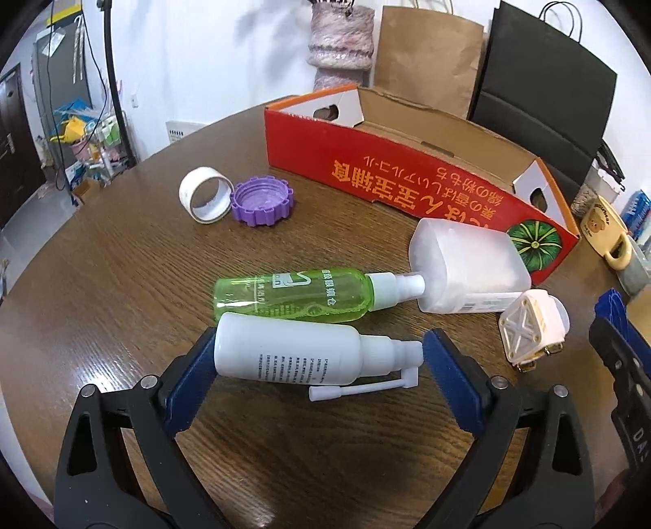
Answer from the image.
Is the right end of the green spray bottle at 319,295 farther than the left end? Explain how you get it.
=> Ends: right 425,289; left 213,297
Axis, left to right (right, down, forward): x=0.98, y=-0.01, z=0.21
Result: Yep
